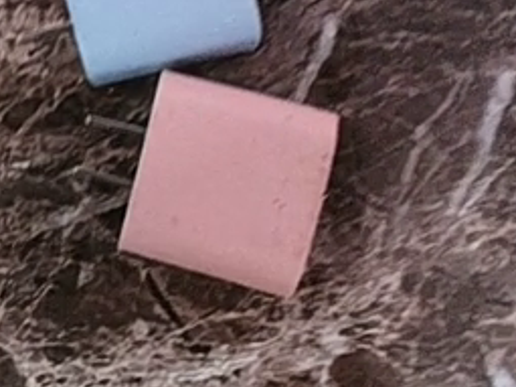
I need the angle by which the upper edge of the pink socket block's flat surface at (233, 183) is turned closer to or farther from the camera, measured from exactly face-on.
farther by 1°
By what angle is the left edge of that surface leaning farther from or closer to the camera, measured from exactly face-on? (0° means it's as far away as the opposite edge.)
closer by 4°
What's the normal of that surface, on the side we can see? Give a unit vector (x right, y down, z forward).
[0.11, 0.00, -0.99]
